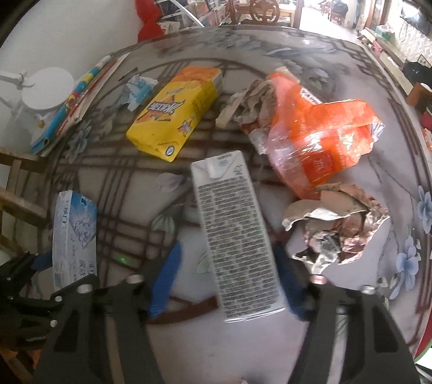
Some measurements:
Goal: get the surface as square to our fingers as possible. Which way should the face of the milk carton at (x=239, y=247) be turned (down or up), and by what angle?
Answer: turn it 32° down
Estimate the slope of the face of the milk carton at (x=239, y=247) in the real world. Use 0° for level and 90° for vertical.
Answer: 2°
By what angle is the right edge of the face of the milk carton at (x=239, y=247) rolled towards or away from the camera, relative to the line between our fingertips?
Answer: 8° towards the camera
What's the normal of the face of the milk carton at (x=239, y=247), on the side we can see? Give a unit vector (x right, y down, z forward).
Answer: [-0.19, -0.33, -0.93]
